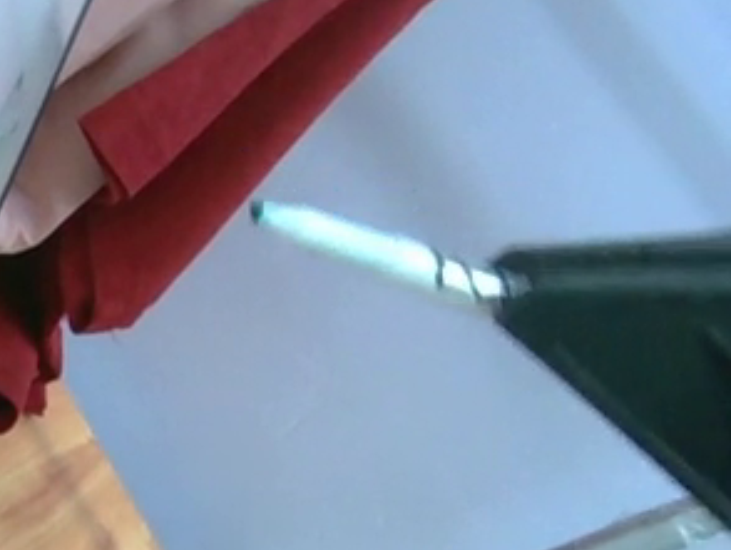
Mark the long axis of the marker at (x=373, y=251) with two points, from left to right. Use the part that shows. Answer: (x=250, y=207) and (x=508, y=300)
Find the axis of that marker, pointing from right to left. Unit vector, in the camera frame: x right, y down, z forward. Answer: x=-0.85, y=-0.38, z=-0.36
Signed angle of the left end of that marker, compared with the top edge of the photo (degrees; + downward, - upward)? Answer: -20
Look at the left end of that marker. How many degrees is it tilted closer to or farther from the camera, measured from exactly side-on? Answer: closer to the camera by 21°
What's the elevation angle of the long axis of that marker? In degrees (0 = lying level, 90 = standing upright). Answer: 34°
